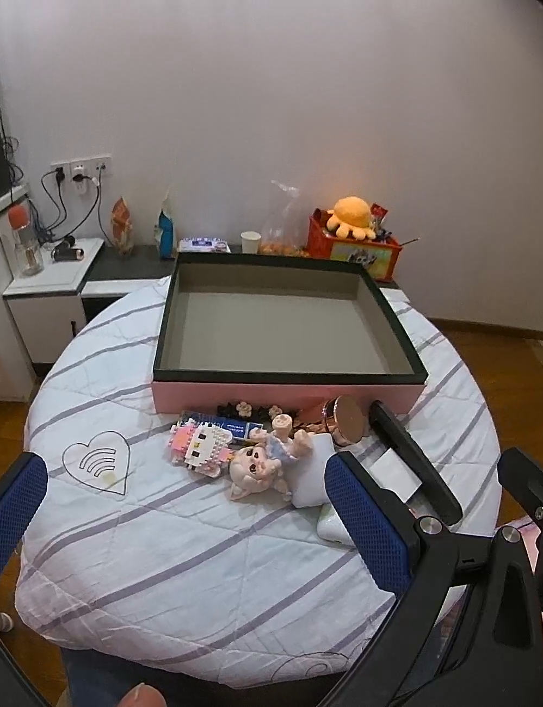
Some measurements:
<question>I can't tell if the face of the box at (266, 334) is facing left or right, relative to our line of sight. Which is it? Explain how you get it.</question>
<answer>Normal (right, down, forward): [0.15, -0.72, -0.67]
Result: right</answer>
